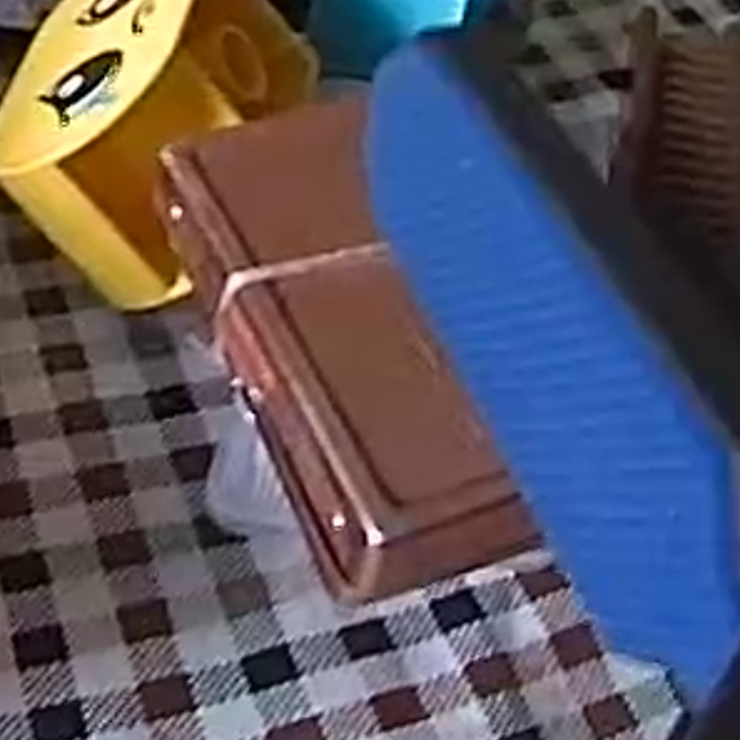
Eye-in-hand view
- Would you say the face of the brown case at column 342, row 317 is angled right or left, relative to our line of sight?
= right
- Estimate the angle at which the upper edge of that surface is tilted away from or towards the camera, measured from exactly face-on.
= 44 deg away from the camera
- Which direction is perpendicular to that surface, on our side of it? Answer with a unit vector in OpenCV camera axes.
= x=0.16, y=-0.66, z=-0.74
